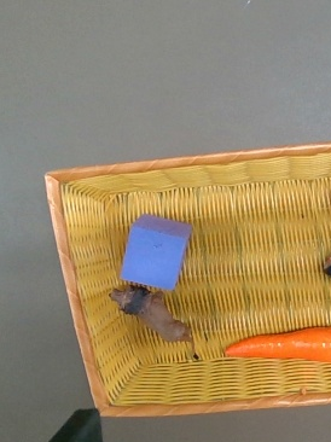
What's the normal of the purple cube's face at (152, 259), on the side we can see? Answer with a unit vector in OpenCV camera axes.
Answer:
(-0.15, 0.17, -0.97)
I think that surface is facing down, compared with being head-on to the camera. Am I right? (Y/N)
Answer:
Y
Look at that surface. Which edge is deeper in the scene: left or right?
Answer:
Left.
